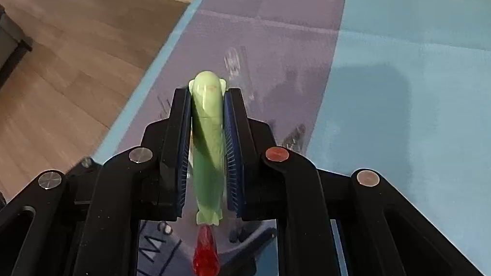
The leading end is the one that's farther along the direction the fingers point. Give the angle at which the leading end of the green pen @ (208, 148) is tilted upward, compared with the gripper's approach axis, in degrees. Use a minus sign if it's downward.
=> 69
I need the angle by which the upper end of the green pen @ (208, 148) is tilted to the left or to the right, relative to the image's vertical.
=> 2 deg left.
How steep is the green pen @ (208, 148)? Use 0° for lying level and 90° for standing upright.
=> 35 deg.
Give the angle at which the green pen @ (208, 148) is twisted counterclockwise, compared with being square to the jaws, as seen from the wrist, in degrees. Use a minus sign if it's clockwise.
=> 2
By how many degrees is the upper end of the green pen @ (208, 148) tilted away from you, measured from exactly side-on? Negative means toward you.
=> -20
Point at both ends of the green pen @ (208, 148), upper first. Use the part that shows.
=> (206, 70) and (211, 226)
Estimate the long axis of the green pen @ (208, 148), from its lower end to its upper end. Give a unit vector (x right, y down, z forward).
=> x=-0.01, y=-0.96, z=-0.29
